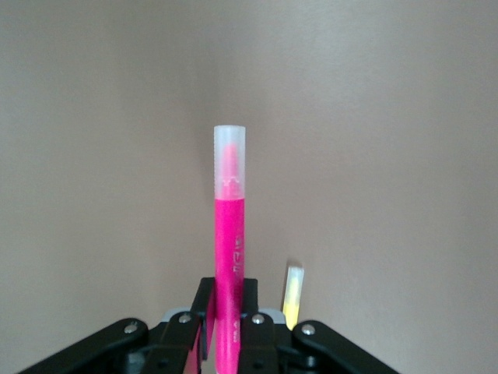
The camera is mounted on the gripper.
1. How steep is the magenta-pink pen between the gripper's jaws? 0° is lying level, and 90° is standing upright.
3°
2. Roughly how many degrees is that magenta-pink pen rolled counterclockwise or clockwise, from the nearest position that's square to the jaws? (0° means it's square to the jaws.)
CW by 2°
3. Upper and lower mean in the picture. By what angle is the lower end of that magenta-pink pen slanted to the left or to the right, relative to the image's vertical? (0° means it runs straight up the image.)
Left by 1°
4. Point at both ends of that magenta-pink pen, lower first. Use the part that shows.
[228, 373] and [230, 125]
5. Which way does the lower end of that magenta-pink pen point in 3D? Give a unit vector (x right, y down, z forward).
[-0.01, 1.00, 0.06]
